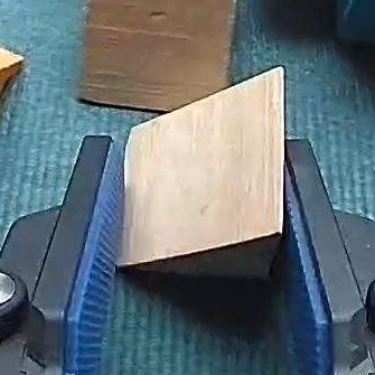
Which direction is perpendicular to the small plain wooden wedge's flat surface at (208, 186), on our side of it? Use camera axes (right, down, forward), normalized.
x=-0.66, y=-0.26, z=-0.70
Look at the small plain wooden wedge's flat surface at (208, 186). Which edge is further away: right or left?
Left.
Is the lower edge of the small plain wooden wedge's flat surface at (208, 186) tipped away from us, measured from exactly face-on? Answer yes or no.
No.
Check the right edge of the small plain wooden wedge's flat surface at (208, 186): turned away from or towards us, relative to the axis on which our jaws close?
Towards.
